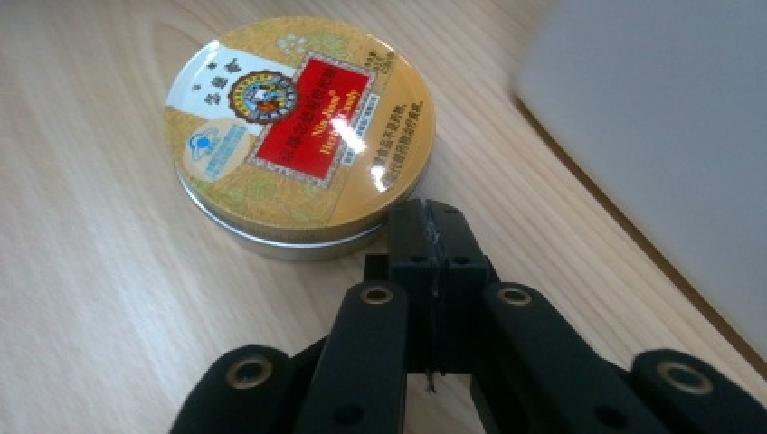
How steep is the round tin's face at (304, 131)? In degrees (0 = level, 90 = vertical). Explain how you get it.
Normal (right, down, forward): [0.08, -0.34, -0.94]
Up: [0.13, -0.42, -0.90]
Result: 6 degrees

